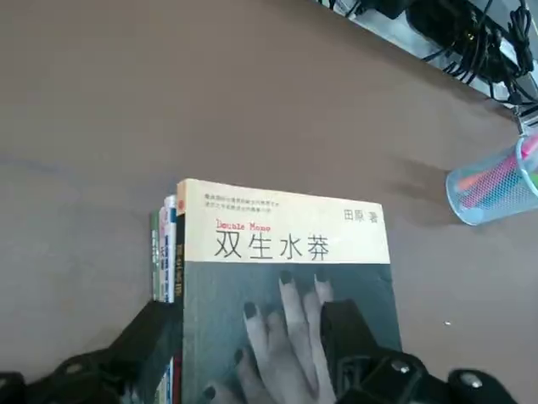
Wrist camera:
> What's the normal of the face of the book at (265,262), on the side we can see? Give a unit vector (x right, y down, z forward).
(0.48, -0.30, -0.82)
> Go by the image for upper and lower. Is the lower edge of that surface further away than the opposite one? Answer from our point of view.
no
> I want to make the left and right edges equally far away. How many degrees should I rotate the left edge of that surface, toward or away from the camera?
turn it 28° away from the camera
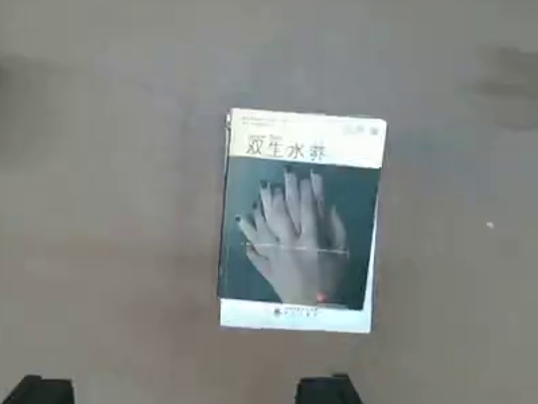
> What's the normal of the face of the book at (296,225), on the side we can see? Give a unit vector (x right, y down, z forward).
(0.03, 0.10, -0.99)
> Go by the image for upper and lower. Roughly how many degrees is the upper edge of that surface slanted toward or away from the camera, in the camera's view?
9° toward
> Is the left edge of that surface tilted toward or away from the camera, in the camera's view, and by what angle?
5° toward
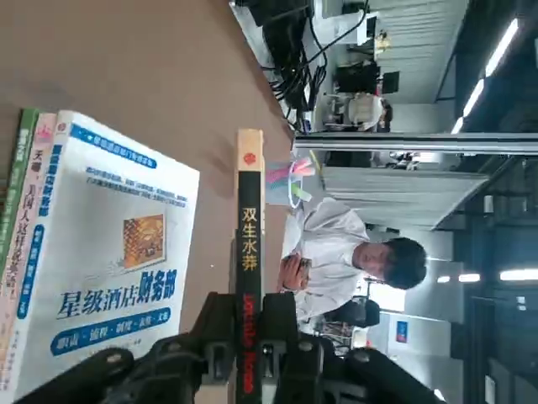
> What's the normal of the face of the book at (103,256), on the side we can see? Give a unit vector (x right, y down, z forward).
(0.94, 0.08, -0.34)
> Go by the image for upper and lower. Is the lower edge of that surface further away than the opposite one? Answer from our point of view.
yes
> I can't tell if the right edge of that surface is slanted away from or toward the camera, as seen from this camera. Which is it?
away
